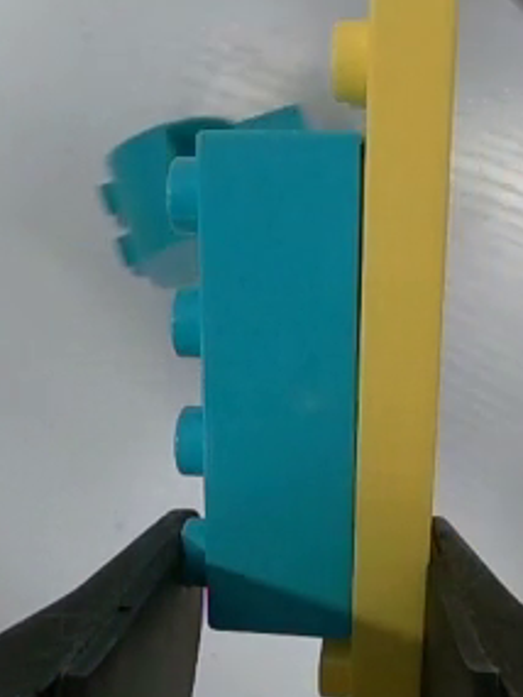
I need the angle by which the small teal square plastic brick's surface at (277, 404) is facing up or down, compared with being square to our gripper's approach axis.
up by 35 degrees

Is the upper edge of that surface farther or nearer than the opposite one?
nearer

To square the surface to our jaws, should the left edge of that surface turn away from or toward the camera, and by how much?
turn it toward the camera by 5 degrees

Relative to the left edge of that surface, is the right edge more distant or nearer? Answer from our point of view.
nearer

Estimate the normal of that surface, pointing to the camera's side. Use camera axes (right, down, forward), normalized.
[-0.18, 0.20, -0.96]

